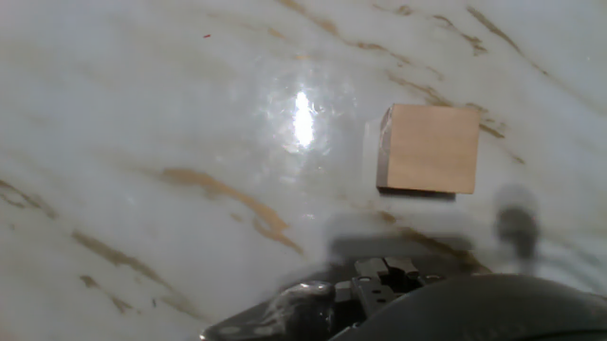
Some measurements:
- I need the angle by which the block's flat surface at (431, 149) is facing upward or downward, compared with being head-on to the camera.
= 4 degrees up.
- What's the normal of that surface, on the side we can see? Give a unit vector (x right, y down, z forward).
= [0.03, -0.02, -1.00]
